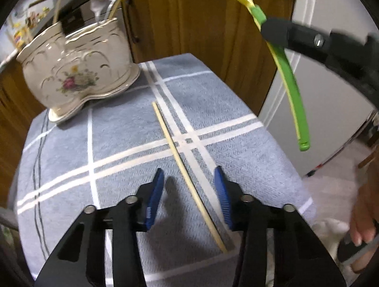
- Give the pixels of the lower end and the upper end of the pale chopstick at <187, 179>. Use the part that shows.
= <225, 253> and <153, 102>
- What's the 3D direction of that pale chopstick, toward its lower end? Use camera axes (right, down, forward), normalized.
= (0.41, 0.77, -0.48)
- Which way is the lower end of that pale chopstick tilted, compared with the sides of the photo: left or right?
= Right
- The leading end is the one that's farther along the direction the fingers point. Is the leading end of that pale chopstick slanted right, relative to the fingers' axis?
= Nope
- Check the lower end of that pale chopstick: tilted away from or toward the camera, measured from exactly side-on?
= Toward the camera
